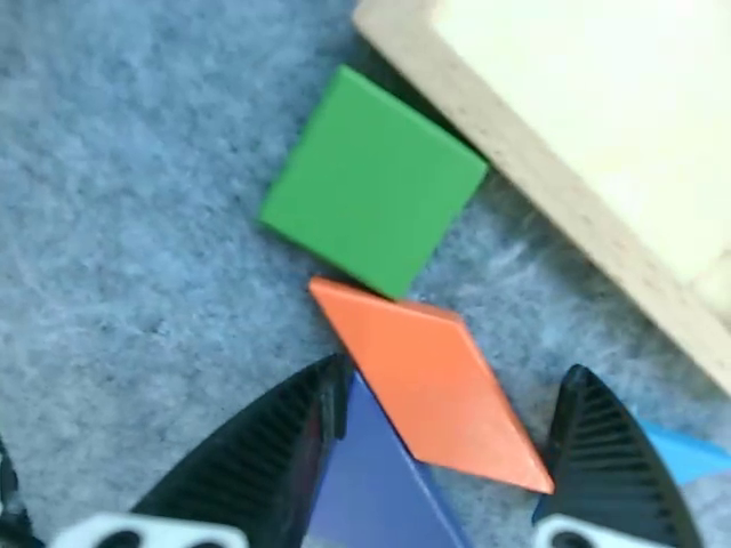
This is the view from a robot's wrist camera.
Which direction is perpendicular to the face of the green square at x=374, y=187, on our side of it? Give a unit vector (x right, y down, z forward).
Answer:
x=-0.05, y=0.27, z=-0.96
